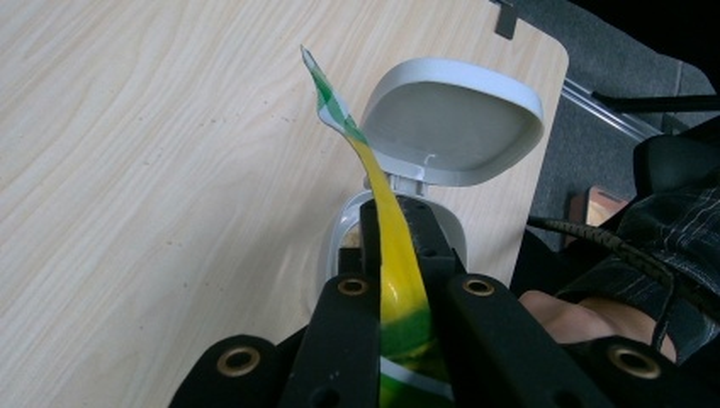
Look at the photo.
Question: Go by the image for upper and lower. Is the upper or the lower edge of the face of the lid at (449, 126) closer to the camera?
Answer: Upper.

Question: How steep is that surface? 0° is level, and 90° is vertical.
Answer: 89 degrees.

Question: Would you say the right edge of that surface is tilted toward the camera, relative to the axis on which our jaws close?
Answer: Yes.

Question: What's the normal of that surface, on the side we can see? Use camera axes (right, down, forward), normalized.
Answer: [-0.15, 0.92, -0.36]

